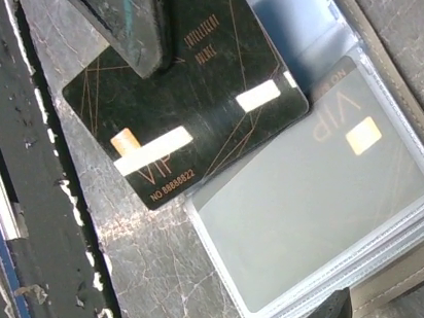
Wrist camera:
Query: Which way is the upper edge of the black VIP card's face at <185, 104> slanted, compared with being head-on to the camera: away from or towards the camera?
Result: towards the camera
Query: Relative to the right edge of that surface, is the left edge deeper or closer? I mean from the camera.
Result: deeper
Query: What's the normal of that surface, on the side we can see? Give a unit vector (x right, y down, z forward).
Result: (-0.54, 0.23, -0.81)
